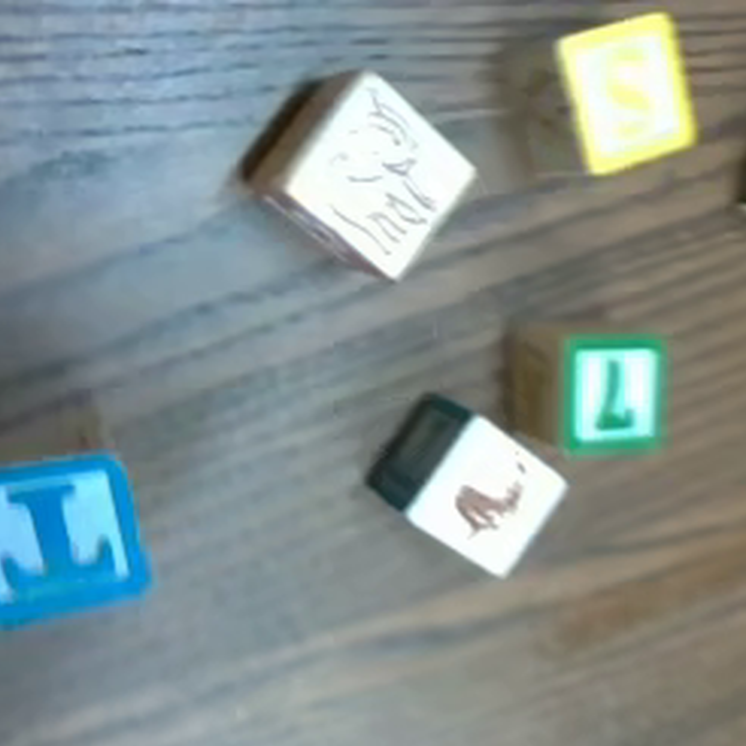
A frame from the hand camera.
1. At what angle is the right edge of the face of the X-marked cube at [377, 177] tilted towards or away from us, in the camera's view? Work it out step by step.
Normal (right, down, forward): x=0.28, y=0.24, z=-0.93
Result: 16° away
